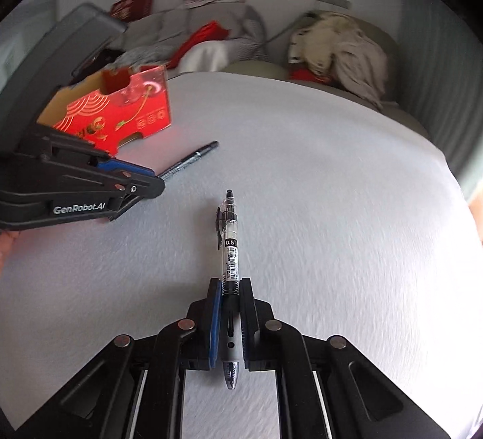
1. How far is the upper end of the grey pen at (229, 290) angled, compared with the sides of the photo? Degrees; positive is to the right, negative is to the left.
-2
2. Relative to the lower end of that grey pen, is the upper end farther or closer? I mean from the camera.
Farther.
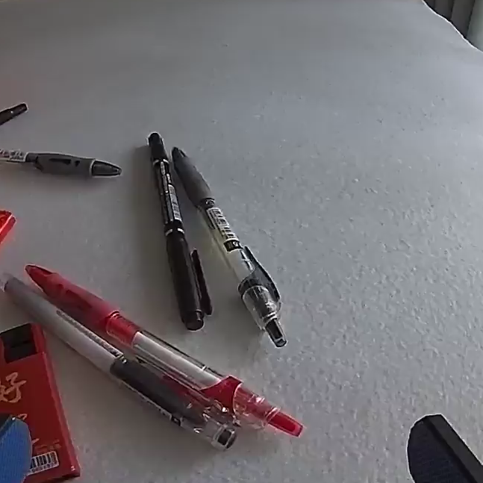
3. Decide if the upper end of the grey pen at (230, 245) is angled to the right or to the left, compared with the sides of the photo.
To the left.
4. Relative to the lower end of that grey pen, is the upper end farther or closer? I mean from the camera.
Farther.
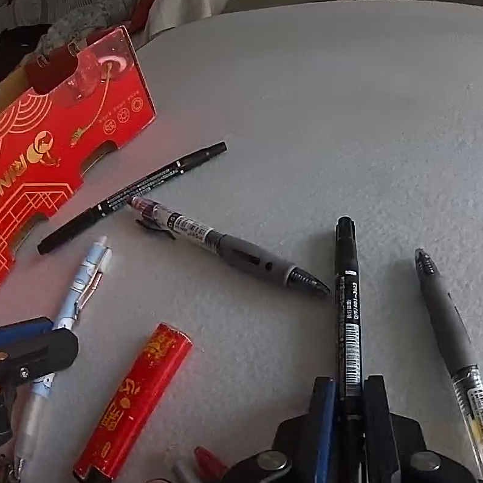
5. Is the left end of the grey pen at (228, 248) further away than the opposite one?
Yes.
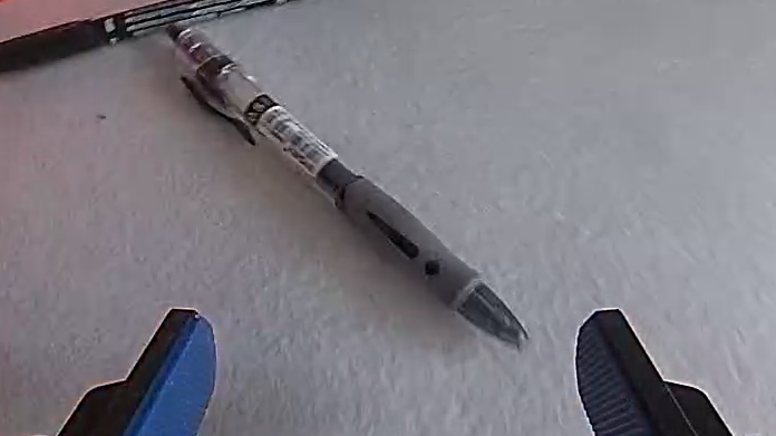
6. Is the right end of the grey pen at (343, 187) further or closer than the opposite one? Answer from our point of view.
Closer.
